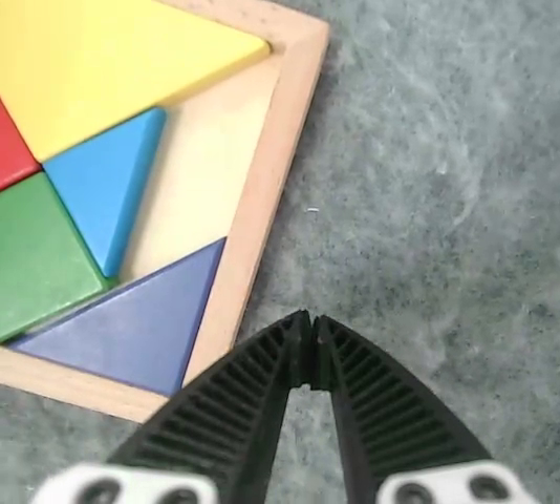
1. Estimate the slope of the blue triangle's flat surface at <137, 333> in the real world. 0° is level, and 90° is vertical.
1°
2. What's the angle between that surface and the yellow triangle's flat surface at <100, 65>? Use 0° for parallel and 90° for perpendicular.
3°
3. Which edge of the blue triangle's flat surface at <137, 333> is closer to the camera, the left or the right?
Right
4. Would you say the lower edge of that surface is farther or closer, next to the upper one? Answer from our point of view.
Farther
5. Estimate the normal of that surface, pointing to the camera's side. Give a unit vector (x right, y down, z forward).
x=-0.09, y=0.12, z=-0.99
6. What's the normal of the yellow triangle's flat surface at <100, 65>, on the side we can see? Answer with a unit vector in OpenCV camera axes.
x=-0.11, y=0.07, z=-0.99
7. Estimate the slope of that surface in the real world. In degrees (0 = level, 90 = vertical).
3°
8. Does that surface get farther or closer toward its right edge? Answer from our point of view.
Closer
